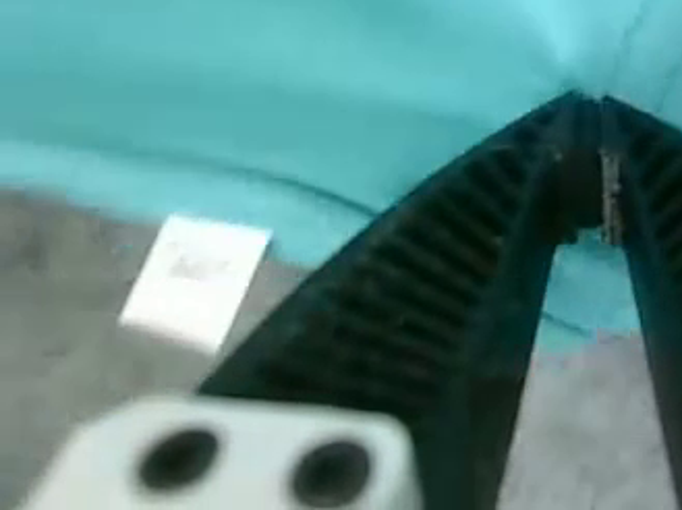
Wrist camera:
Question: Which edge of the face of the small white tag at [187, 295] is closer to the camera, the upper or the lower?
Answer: the upper edge

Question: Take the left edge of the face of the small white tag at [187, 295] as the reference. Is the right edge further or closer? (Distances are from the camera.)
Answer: closer

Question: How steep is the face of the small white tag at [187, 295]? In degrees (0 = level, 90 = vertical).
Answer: 3 deg

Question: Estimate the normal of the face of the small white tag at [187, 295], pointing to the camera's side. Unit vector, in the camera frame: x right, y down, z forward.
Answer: [-0.33, 0.67, -0.67]

